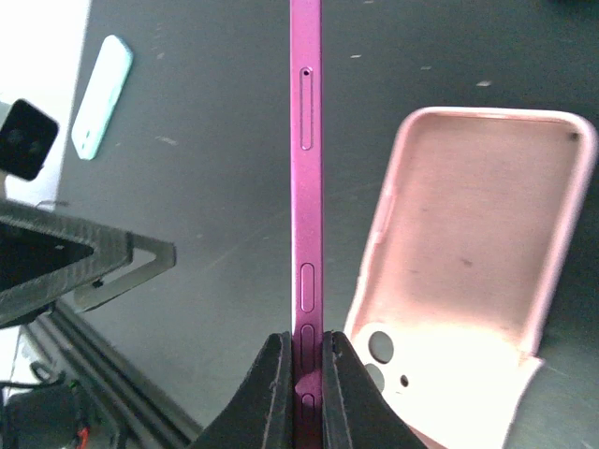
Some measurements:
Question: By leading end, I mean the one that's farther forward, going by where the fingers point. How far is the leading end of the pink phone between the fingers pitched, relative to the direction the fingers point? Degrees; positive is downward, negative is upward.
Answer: -64

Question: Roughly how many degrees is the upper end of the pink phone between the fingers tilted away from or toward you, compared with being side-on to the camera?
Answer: away from me by 1°

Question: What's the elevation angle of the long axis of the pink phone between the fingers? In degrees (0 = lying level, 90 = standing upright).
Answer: 6°

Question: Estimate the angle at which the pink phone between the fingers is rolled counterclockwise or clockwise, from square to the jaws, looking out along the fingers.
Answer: 0°

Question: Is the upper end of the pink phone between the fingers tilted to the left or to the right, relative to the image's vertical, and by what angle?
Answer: 0°

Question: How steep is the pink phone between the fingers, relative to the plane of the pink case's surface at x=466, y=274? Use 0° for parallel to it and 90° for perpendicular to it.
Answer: 7°

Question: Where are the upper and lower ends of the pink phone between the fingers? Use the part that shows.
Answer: x=307, y=0 and x=307, y=448

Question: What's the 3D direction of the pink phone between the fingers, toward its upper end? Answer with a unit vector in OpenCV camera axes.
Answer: (0.00, -1.00, 0.01)

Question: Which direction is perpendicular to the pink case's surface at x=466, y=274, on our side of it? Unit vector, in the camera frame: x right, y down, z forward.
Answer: (-0.64, -0.12, -0.76)

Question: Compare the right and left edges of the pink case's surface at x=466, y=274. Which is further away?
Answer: the left edge

